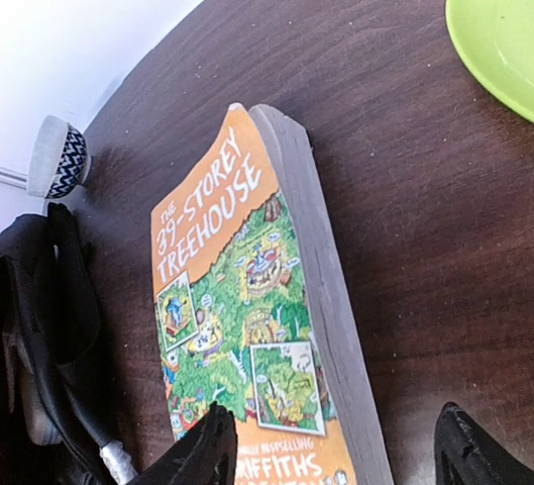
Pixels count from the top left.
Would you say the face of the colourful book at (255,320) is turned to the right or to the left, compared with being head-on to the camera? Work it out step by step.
Normal (right, down, forward): (-0.72, -0.12, -0.68)
Result: To the left.

